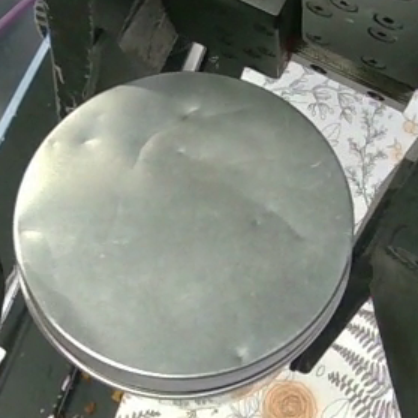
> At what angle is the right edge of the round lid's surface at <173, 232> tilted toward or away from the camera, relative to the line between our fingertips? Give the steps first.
Normal (right, down, forward): (0.00, -0.37, -0.93)
Line between the fingertips: (1.00, -0.01, 0.02)
Result: 1 deg toward
